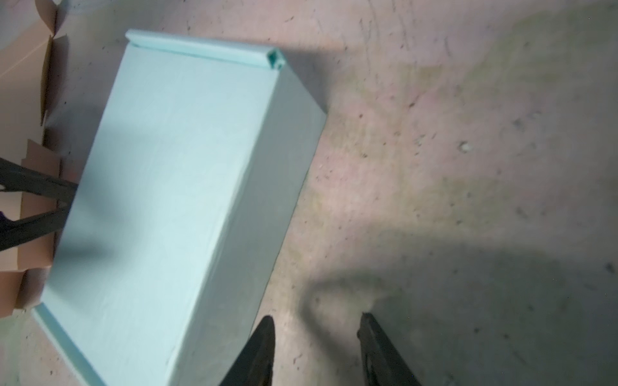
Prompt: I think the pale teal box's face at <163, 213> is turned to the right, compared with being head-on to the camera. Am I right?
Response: no

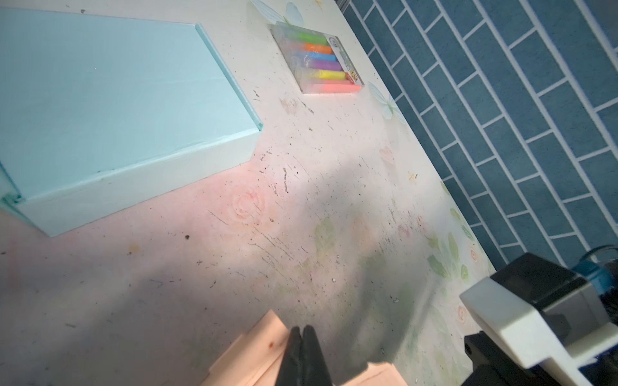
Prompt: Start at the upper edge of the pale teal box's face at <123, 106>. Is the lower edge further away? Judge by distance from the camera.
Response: no

